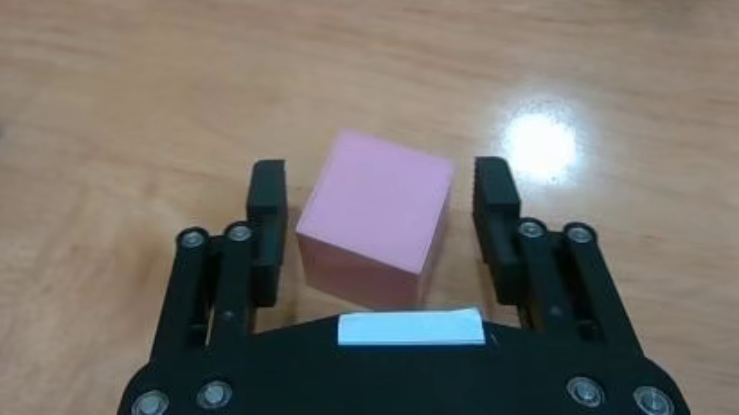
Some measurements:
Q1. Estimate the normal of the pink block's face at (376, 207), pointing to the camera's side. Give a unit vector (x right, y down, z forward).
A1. [0.00, -0.45, -0.89]

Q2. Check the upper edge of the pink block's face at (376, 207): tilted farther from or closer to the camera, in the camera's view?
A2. farther

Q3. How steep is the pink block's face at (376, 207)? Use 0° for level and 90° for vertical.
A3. 2 degrees

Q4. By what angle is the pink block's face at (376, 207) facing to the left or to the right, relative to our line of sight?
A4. right by 1 degree

